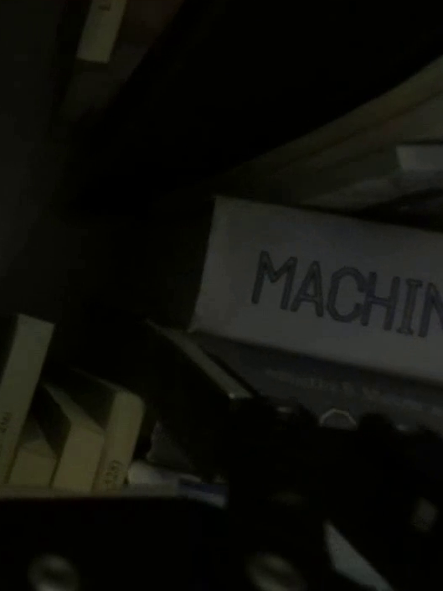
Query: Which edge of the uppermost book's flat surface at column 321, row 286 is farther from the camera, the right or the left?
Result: Right.
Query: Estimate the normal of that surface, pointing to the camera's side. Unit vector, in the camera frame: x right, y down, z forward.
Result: x=0.38, y=-0.08, z=-0.92
